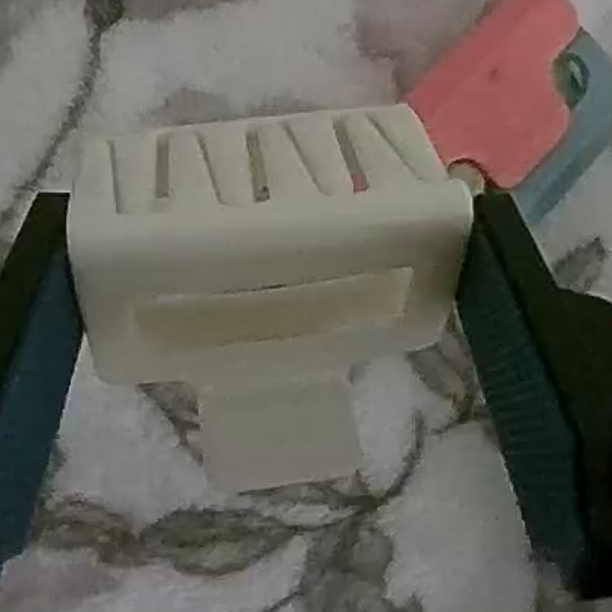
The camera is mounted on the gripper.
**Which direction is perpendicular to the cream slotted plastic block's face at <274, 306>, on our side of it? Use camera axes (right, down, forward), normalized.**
(0.17, 0.74, -0.65)

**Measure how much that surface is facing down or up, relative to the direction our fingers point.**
13° down

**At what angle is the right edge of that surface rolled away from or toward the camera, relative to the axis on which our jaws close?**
7° away

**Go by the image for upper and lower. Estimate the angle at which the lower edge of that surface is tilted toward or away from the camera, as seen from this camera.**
48° away

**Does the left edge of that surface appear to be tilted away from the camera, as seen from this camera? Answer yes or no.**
no

